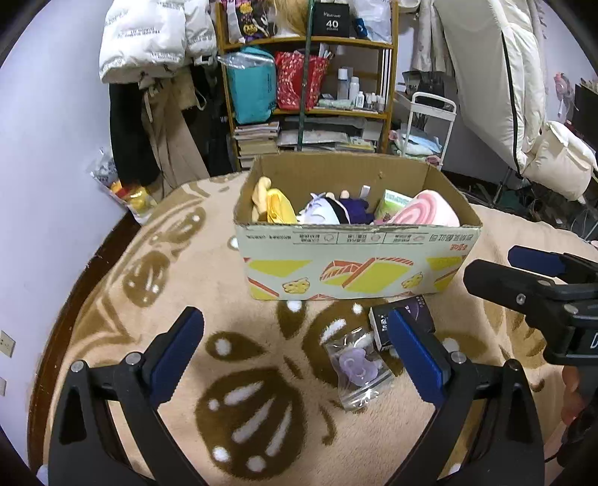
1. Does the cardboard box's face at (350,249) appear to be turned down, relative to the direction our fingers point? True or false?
True.
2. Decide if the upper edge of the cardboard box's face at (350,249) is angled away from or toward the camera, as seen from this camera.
Toward.
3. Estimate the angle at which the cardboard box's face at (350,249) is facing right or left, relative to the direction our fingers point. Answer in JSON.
{"direction": "left", "degrees": 1}
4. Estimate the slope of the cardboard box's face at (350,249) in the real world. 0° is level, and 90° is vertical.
88 degrees.
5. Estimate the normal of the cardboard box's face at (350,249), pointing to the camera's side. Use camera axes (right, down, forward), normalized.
(0.01, 0.71, -0.70)
